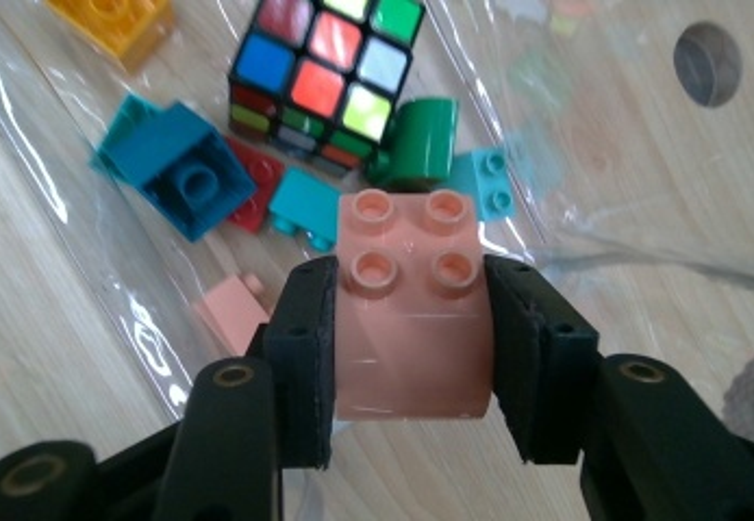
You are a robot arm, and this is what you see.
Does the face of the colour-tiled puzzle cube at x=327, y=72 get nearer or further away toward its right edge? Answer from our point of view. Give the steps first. Normal (right, down, forward): x=0.27, y=0.01, z=-0.96
Result: further away
